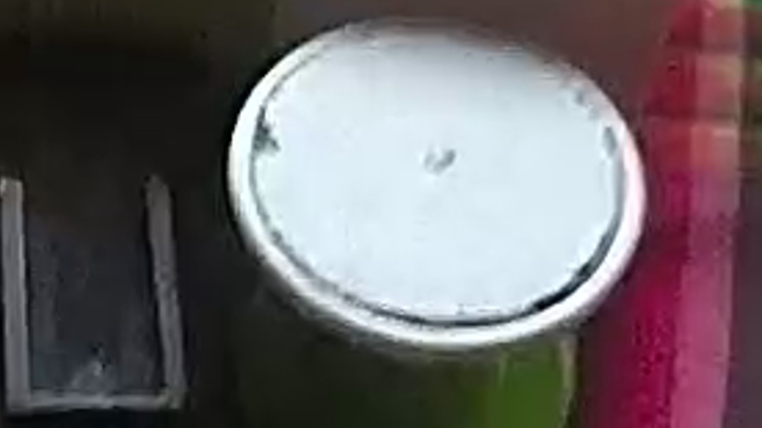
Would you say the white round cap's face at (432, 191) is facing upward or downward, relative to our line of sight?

Up.

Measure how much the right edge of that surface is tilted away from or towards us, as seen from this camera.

Away by 10°.

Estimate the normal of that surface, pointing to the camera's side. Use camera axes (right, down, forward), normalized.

x=0.11, y=-0.60, z=-0.79

